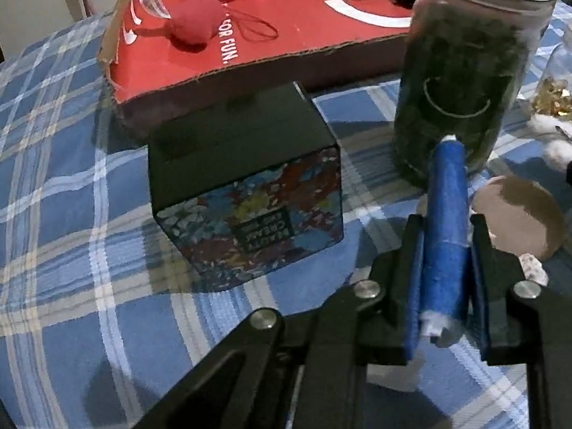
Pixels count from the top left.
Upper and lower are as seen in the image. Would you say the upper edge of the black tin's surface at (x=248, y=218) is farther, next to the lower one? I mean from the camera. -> No.
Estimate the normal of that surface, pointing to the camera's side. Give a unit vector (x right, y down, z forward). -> x=0.35, y=0.76, z=-0.55
